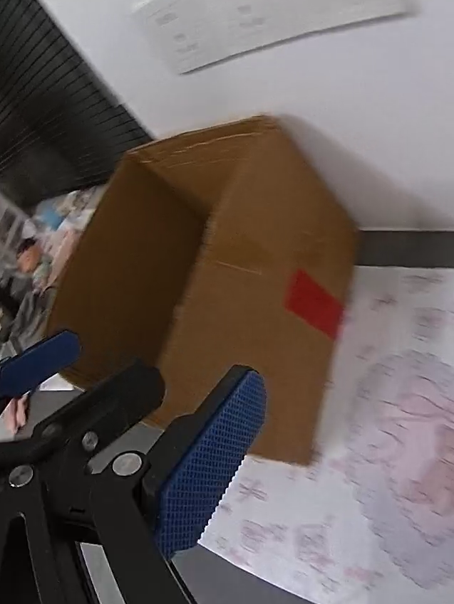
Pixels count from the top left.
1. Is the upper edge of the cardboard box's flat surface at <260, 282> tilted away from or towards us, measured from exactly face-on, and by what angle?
3° towards us
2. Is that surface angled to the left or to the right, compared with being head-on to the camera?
to the right
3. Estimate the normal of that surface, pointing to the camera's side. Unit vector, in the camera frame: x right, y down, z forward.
[0.69, 0.06, -0.72]
